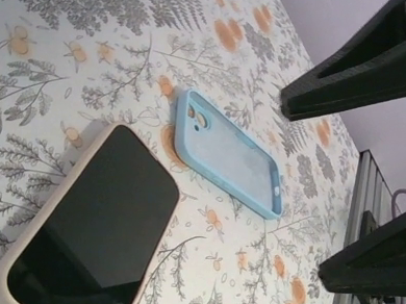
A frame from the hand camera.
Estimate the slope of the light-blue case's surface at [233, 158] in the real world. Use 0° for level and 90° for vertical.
2 degrees
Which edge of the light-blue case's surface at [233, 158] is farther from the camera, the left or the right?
the right edge
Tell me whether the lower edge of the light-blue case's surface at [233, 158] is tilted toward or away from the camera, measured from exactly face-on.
toward the camera
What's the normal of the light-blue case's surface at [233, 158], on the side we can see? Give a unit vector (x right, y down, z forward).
x=0.78, y=-0.35, z=-0.51
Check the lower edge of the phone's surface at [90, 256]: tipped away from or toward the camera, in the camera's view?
toward the camera
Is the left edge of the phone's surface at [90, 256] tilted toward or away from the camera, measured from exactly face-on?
toward the camera
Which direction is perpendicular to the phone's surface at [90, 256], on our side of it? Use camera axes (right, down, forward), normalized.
x=0.76, y=-0.38, z=-0.52
